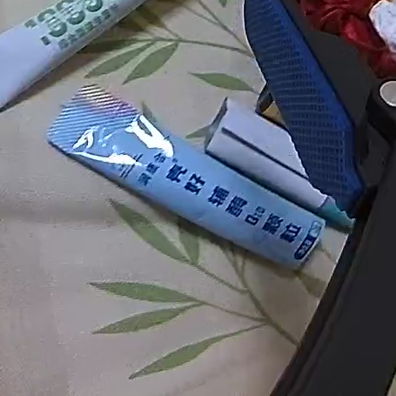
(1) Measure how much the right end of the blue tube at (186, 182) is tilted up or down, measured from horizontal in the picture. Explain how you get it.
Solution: Ends: right (313, 247); left (64, 105)
Result: Down by 30 degrees
